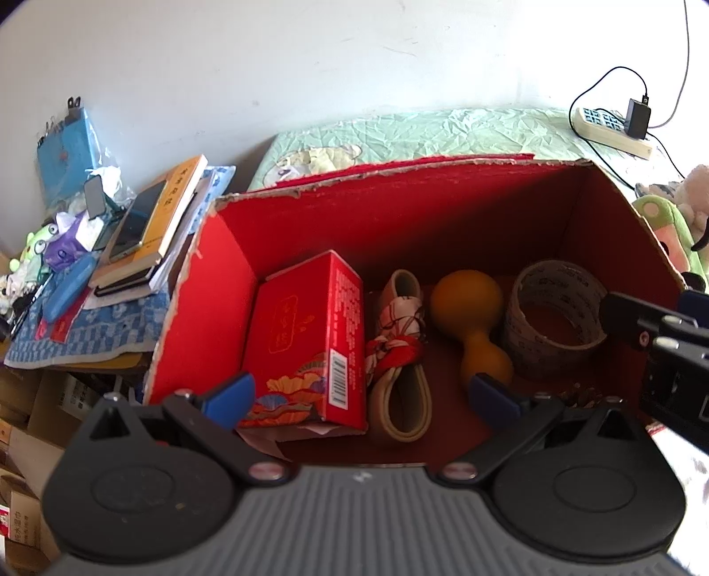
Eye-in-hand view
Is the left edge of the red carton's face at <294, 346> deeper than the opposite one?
Yes.

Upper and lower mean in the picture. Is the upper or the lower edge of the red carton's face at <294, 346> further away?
Upper.

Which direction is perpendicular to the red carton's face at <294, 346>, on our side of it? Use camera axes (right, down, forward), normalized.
[-0.52, -0.53, -0.68]

